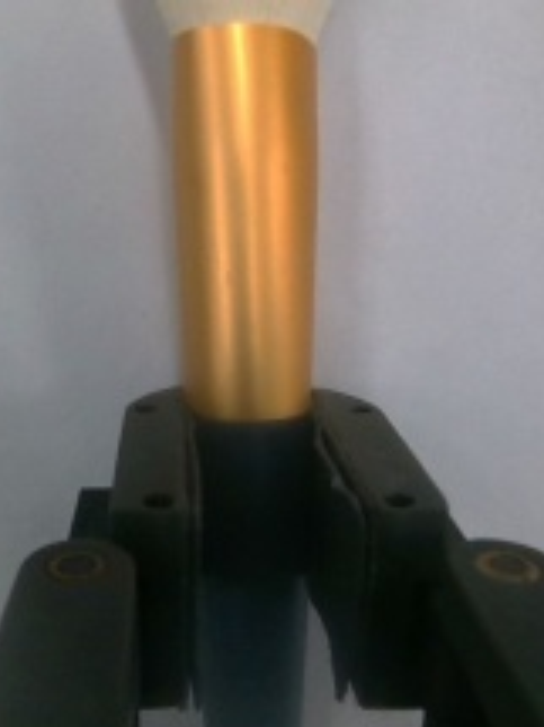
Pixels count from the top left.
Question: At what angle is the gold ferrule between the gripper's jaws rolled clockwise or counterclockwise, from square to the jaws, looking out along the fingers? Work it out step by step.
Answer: Ends: upper <246, 25>; lower <249, 421>
Axis, lower to upper (right, down, forward): x=0.00, y=-1.00, z=-0.08
Fingers: x=-0.12, y=-0.25, z=0.96
Result: 1° CCW

